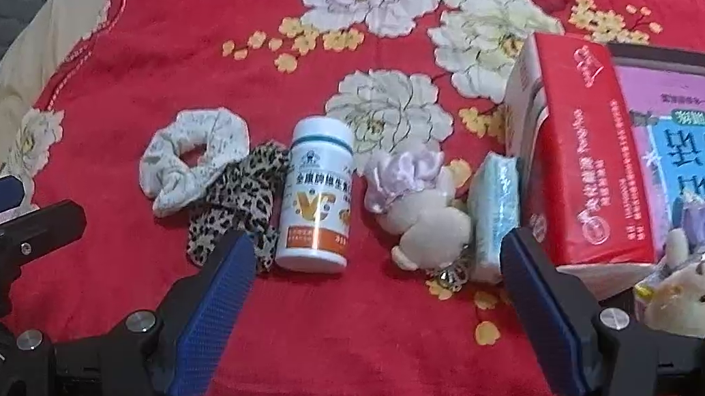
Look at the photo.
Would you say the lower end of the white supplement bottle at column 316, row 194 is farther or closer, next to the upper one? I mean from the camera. Closer
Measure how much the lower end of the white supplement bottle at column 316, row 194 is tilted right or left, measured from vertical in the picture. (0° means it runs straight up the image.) 5° left
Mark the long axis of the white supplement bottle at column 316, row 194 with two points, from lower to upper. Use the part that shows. column 311, row 272 and column 324, row 116
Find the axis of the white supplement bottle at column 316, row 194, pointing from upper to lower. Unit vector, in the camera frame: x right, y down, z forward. (-0.04, 0.92, -0.40)
